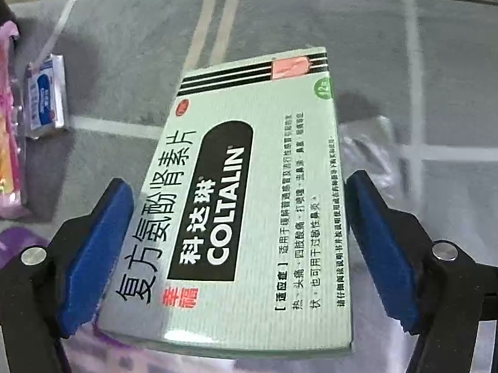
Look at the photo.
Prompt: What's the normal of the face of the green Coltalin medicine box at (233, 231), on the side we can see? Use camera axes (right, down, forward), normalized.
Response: (-0.26, -0.56, -0.78)

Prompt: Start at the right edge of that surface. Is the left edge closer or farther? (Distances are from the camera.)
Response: farther

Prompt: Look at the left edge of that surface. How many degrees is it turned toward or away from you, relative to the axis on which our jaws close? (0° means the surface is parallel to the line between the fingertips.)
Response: away from me by 16°

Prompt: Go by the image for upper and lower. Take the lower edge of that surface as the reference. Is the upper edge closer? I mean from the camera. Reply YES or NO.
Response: NO

